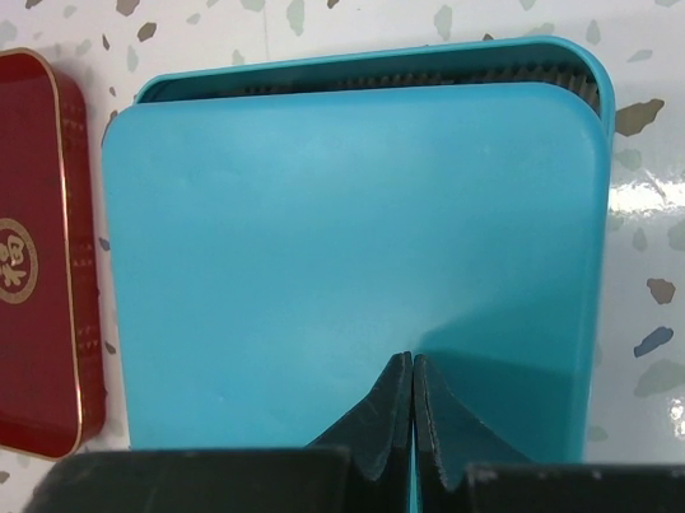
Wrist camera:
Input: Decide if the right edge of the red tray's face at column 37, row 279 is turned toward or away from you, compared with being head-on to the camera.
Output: Toward.
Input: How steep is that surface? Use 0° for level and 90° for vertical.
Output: 0°.
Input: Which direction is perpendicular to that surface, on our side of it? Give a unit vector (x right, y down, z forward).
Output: [-0.50, 0.02, -0.87]
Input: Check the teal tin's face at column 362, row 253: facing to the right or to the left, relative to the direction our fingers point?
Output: Left.
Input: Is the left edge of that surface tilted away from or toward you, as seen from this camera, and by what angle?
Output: Away by 27°.
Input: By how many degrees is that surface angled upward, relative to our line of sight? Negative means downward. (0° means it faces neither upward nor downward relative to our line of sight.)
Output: -4
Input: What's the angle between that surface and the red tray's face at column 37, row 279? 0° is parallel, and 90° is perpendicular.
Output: 3°.
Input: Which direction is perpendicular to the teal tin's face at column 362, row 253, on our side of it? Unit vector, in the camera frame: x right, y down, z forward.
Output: [-0.49, 0.06, -0.87]
